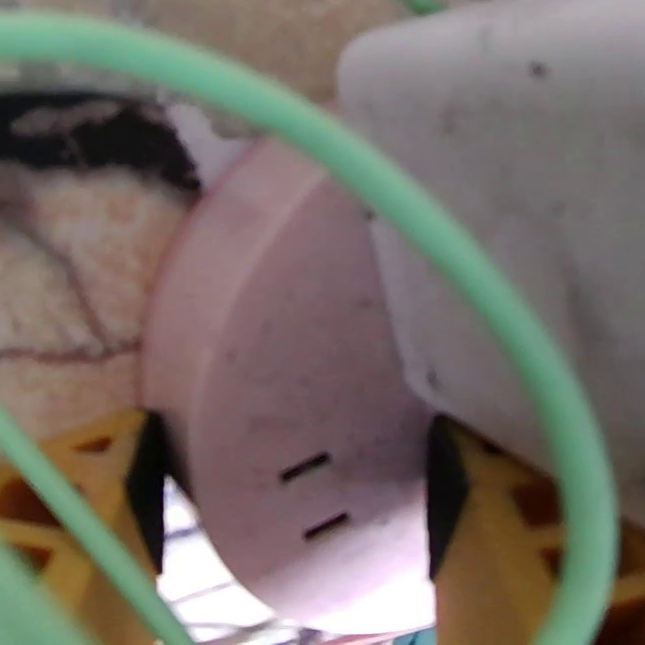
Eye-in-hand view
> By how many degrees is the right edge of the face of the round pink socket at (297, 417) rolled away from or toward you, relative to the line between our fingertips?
18 degrees away
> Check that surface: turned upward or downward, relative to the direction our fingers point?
Up
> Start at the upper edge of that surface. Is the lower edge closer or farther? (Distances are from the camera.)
Farther
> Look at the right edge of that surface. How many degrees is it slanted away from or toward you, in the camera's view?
23 degrees away
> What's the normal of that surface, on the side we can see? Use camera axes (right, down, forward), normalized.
x=0.39, y=0.35, z=-0.86
